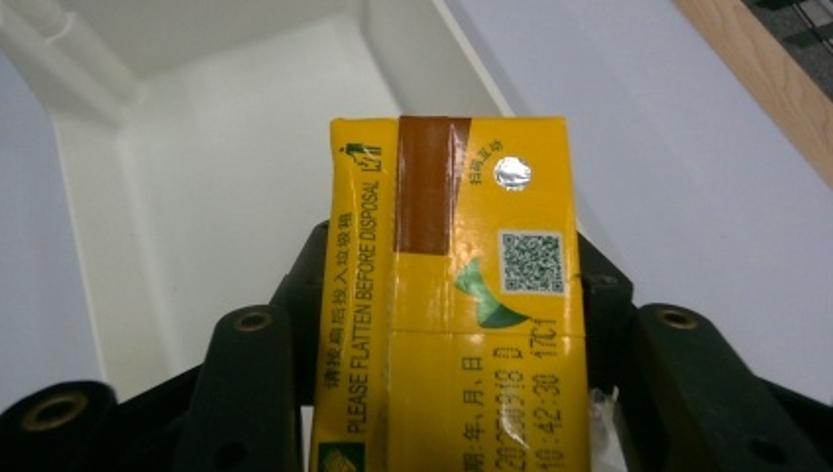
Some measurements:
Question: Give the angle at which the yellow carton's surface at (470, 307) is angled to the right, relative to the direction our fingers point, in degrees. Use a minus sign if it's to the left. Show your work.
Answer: Normal (right, down, forward): [-0.01, -0.26, -0.97]
Fingers: [-0.01, -0.31, 0.95]
Result: -2

